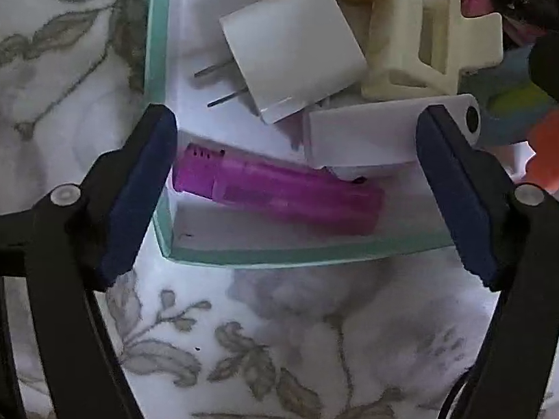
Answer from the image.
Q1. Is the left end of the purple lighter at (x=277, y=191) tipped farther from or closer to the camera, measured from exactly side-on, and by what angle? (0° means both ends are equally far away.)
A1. 10 deg closer.

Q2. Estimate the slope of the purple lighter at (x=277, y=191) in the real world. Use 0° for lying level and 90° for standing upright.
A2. 2 deg.

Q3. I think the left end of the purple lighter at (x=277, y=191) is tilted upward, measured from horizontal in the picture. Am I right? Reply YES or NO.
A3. YES

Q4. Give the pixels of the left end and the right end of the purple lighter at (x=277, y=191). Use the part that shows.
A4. (x=175, y=162) and (x=381, y=212)

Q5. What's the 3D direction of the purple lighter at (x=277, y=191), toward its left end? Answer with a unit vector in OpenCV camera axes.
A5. (-0.96, -0.23, -0.18)

